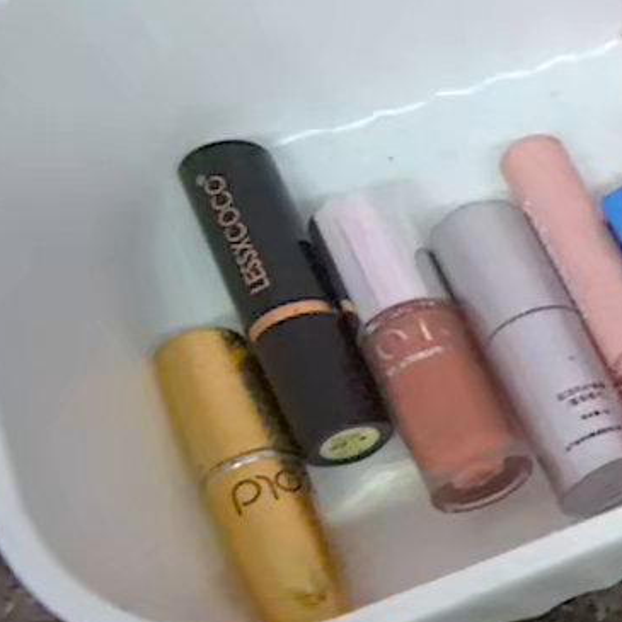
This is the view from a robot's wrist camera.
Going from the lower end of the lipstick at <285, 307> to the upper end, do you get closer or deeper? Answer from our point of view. Deeper
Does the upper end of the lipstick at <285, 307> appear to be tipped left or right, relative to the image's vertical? Left
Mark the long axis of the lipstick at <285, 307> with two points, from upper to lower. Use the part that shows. <212, 143> and <353, 461>
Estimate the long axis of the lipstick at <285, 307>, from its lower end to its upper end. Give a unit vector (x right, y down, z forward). (-0.30, -0.81, 0.50)
